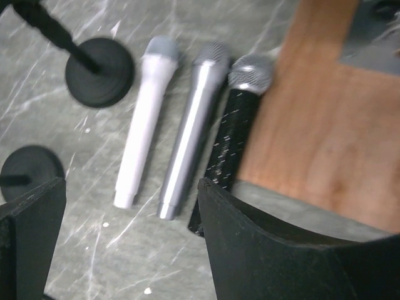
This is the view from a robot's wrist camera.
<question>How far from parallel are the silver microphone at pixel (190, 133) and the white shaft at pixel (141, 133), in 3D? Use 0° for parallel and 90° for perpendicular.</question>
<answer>2°</answer>
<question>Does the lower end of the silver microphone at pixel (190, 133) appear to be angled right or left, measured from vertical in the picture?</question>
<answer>left</answer>
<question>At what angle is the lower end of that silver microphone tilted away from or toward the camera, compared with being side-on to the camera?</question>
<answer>3° toward</answer>
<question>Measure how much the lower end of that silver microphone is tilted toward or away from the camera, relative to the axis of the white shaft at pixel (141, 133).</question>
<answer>0°</answer>
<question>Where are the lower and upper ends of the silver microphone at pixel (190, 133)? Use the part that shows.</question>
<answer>(164, 219) and (218, 42)</answer>
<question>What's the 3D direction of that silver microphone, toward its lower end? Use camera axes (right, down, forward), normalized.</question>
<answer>[-0.29, 0.96, 0.00]</answer>
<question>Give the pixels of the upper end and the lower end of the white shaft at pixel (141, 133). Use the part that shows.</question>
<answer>(161, 57) and (121, 208)</answer>
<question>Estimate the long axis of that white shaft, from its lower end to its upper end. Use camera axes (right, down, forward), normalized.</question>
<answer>[0.26, -0.97, 0.01]</answer>
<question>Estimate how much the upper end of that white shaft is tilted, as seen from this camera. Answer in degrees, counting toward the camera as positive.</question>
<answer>-1</answer>
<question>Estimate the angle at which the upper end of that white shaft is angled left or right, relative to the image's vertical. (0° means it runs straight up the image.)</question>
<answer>15° right</answer>
